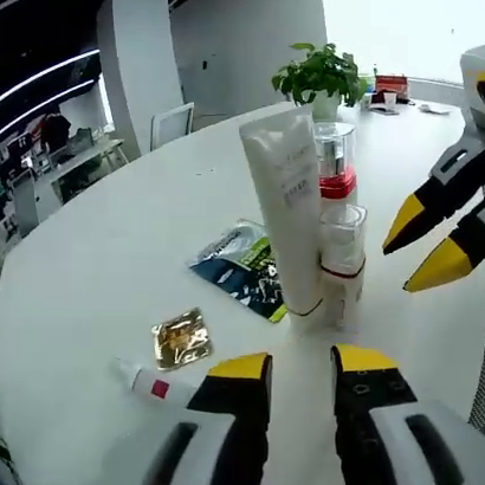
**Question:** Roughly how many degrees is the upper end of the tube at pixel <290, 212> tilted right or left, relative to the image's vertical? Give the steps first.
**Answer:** Ends: upper <277, 109>; lower <305, 316>
Result: left by 8°

